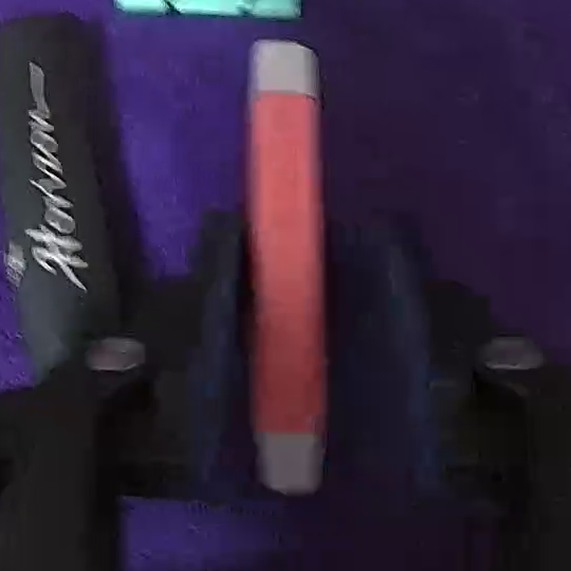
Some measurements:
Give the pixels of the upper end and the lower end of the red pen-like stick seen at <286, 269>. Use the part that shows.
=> <282, 41> and <292, 495>
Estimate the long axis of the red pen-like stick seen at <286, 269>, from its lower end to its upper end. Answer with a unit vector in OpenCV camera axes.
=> (-0.02, -0.99, 0.13)
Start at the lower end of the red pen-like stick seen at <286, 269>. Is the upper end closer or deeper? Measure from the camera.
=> Deeper.
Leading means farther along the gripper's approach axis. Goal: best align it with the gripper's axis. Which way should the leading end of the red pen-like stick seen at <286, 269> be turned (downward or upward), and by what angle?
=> Turn it downward by 48 deg.
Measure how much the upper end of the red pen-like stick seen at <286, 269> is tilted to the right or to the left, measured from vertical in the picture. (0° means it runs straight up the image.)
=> To the left by 1 deg.
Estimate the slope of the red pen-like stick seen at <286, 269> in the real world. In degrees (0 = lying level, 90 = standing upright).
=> 1 deg.
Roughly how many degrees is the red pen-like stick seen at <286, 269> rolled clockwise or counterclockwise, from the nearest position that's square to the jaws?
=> Counterclockwise by 2 deg.
